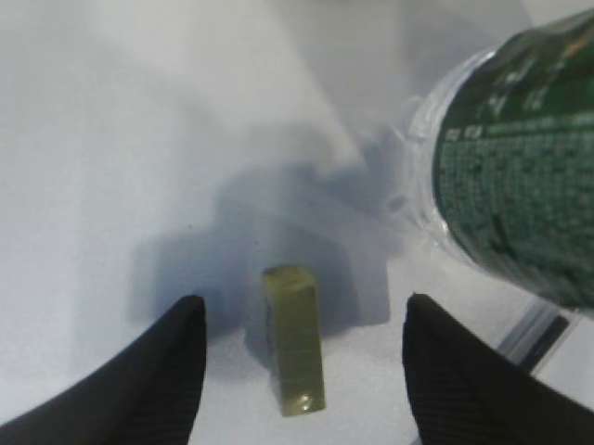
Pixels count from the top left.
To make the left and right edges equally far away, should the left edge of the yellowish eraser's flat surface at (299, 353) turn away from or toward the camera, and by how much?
turn it 8° away from the camera
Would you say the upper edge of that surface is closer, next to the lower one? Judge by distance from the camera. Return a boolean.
true
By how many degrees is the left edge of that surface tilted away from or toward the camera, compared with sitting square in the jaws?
7° toward
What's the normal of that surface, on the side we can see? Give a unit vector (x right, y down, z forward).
[0.12, 0.11, -0.99]
